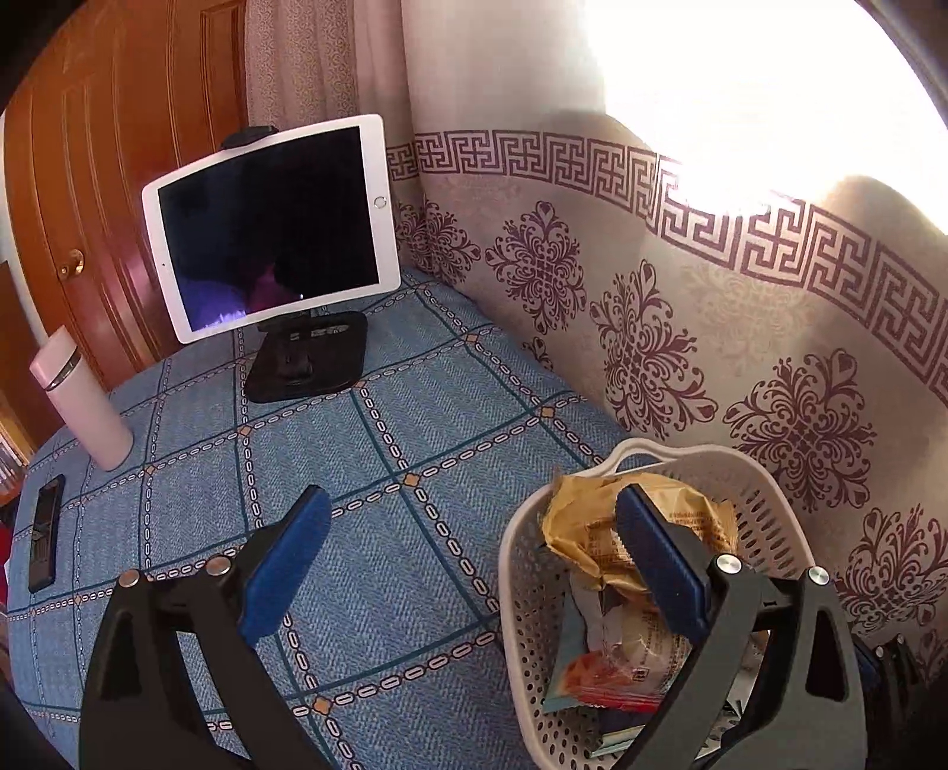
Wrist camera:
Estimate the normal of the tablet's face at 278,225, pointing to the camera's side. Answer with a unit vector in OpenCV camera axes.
[0.29, 0.50, -0.82]
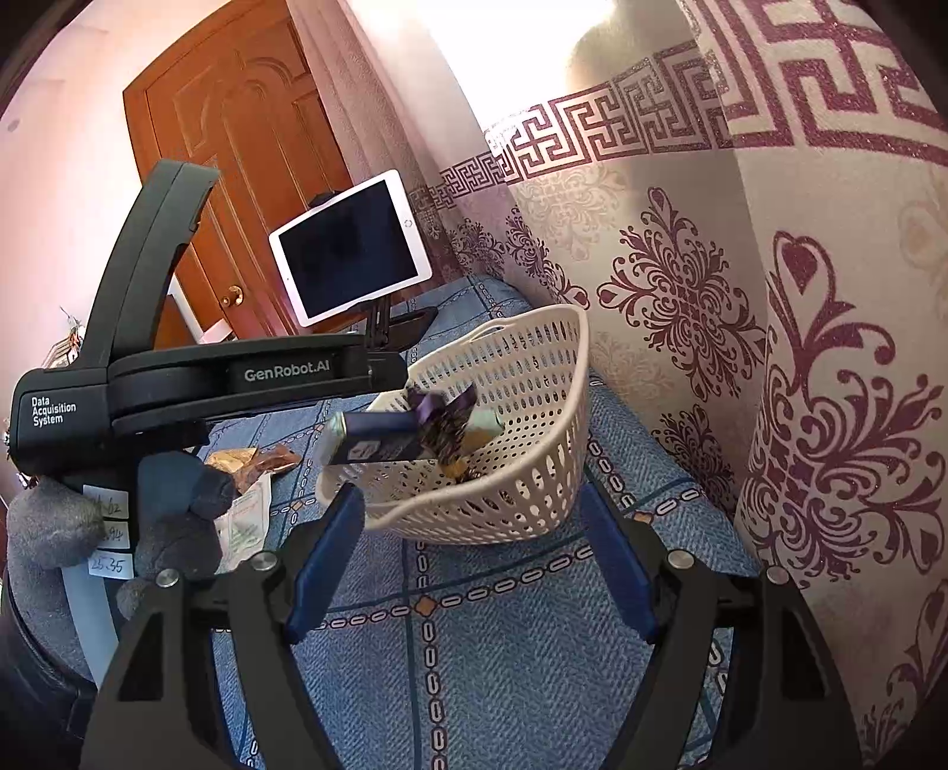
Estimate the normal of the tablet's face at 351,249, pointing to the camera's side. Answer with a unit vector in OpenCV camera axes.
[-0.13, 0.40, -0.91]
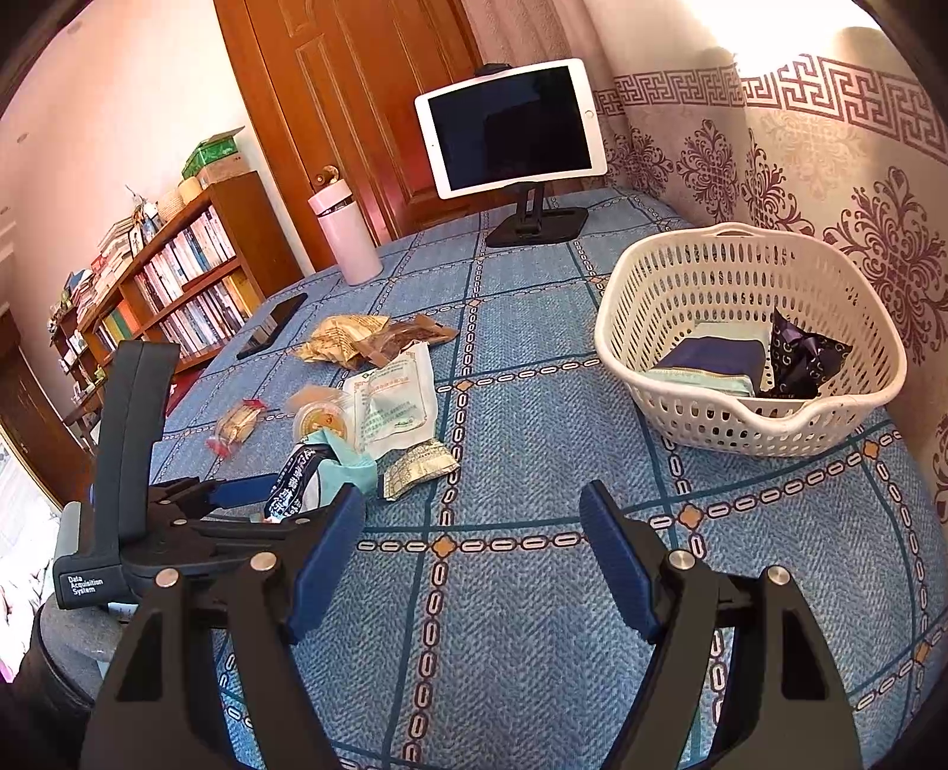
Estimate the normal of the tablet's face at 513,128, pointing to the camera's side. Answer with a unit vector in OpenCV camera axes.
[-0.34, 0.55, -0.76]
